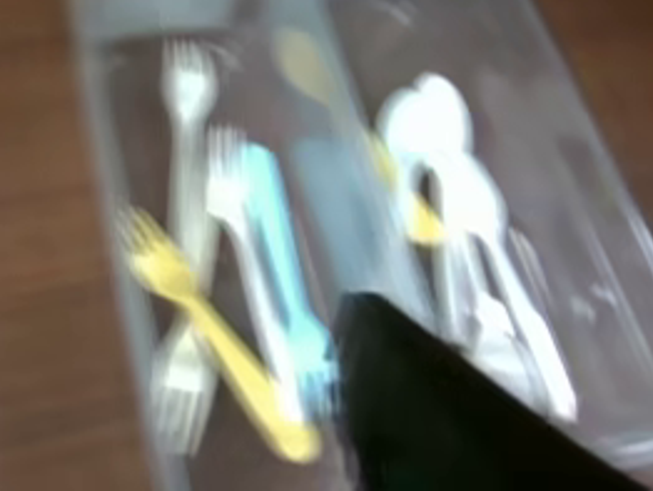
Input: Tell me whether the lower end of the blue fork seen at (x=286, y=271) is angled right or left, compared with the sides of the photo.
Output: Right
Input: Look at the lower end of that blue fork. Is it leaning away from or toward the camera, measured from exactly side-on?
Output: Toward the camera
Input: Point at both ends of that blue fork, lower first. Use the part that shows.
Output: (x=325, y=411) and (x=251, y=142)
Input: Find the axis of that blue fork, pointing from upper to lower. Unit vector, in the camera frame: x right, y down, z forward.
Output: (0.26, 0.95, -0.19)
